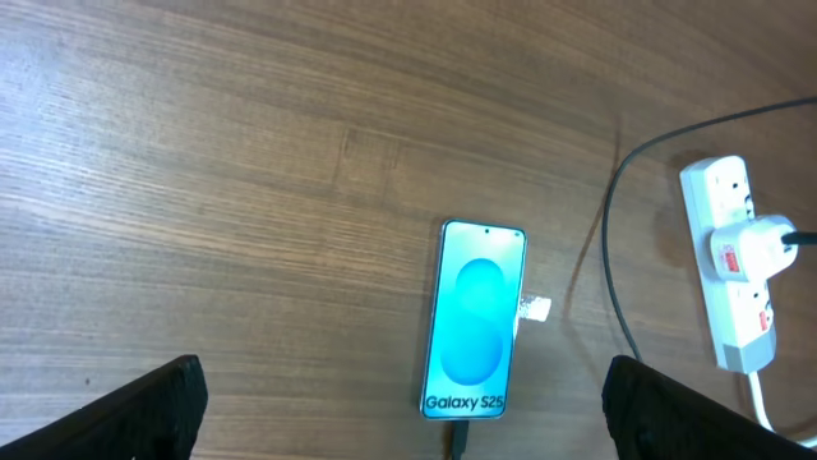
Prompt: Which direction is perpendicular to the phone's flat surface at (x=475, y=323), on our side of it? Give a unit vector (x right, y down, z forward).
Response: [0.29, 0.02, -0.96]

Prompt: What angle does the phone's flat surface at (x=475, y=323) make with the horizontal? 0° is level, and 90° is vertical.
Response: 2 degrees

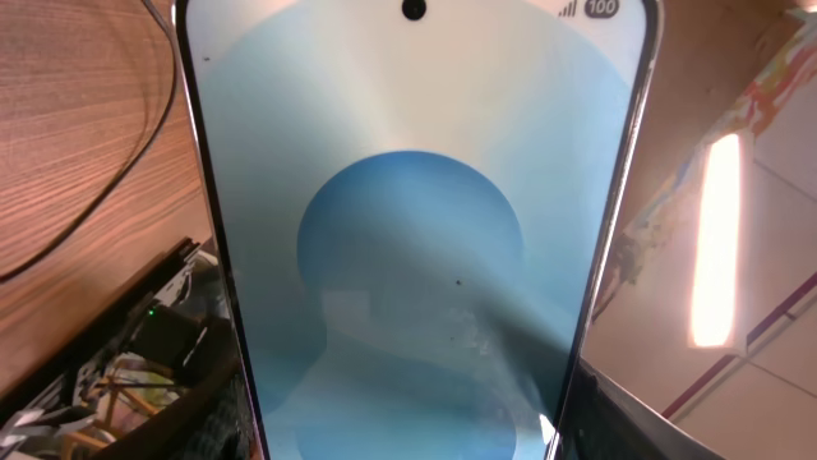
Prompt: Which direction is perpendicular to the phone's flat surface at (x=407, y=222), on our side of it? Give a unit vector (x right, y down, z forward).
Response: [-0.03, 0.40, -0.92]

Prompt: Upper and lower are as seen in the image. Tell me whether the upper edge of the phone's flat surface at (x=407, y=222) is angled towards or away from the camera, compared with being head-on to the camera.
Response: Towards

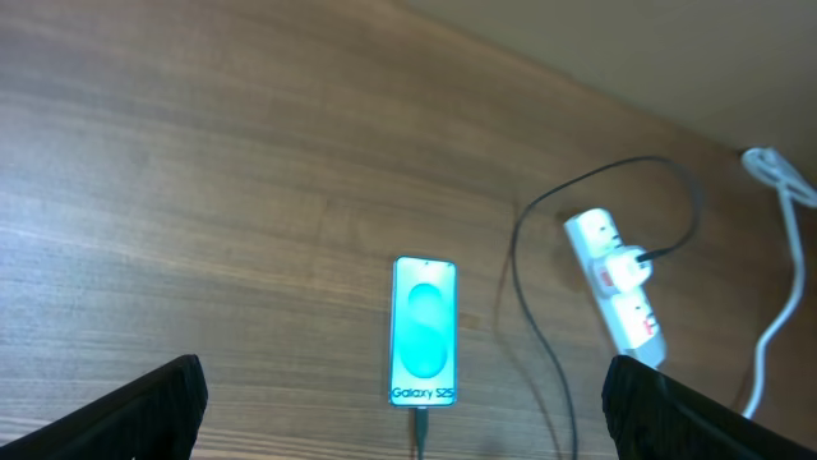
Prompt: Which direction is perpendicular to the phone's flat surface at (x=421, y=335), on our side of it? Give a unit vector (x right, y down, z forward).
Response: [0.34, -0.27, -0.90]

